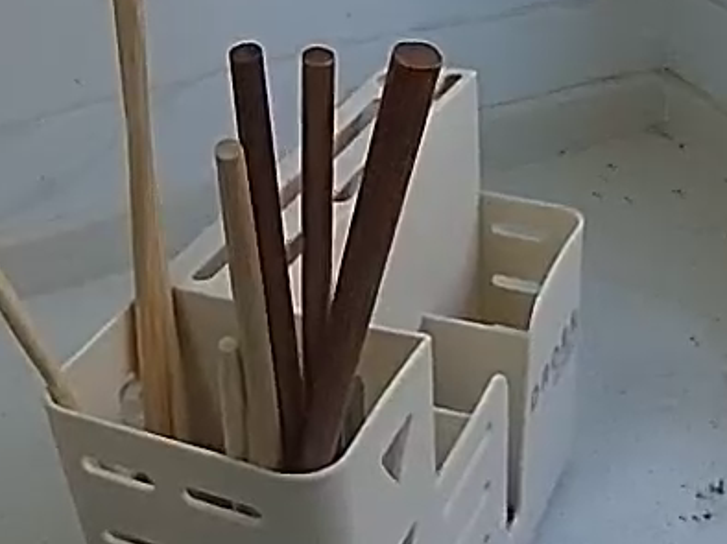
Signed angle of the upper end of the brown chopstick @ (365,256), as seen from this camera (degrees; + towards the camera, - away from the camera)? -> 45
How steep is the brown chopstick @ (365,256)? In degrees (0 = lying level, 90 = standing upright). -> 71 degrees
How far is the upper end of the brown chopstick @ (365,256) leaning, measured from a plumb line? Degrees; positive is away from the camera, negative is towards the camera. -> -13
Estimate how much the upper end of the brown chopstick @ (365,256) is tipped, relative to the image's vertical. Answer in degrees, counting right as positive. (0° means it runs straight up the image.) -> 16
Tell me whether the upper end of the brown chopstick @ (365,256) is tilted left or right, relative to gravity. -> Right
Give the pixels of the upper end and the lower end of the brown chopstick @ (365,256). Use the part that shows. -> (425,42) and (305,470)
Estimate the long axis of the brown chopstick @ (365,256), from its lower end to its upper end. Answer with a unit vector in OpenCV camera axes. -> (0.20, -0.70, -0.69)
